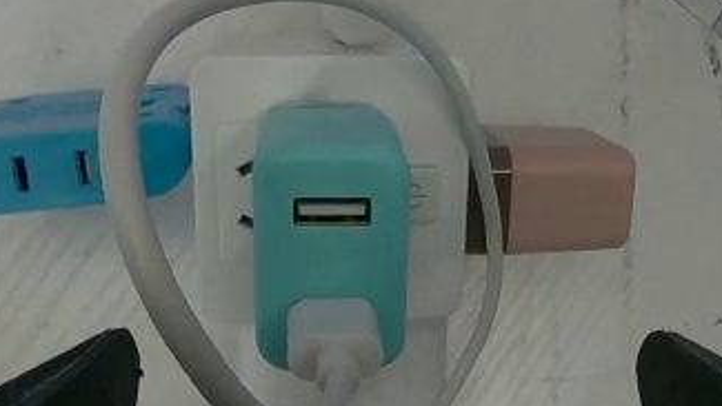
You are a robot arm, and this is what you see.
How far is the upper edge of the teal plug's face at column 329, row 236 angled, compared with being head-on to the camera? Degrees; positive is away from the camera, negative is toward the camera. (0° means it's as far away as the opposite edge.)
-12

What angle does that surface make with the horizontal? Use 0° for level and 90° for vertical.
16 deg

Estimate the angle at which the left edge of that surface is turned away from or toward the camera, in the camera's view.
Away by 3 deg

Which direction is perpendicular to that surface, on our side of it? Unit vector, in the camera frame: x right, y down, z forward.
(-0.01, 0.18, -0.98)

